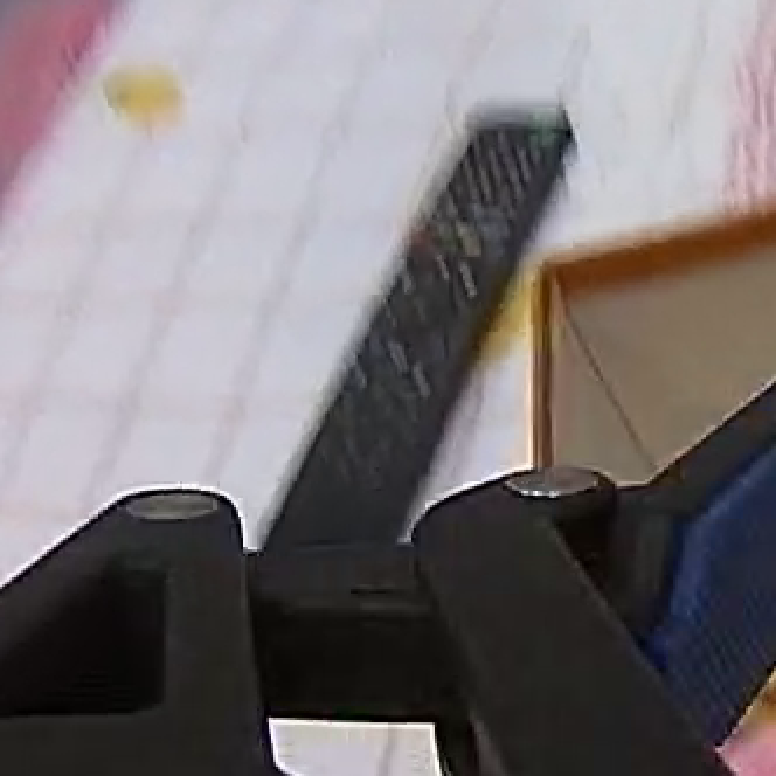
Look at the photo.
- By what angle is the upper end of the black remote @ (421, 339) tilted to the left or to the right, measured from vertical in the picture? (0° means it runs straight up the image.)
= 26 deg right.
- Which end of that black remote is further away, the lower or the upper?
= Upper.
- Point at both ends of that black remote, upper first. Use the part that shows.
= (542, 99) and (310, 581)
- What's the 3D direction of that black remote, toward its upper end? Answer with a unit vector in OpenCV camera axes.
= (0.39, -0.76, 0.51)
